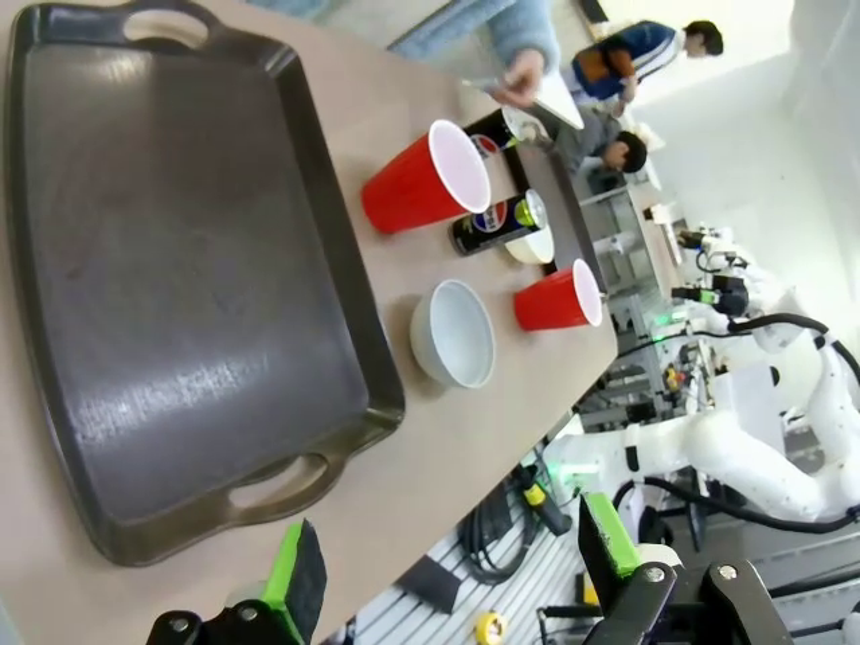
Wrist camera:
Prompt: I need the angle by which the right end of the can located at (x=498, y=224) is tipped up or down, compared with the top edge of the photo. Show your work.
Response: Ends: right (x=544, y=207); left (x=452, y=243)
Result: Up by 22 degrees

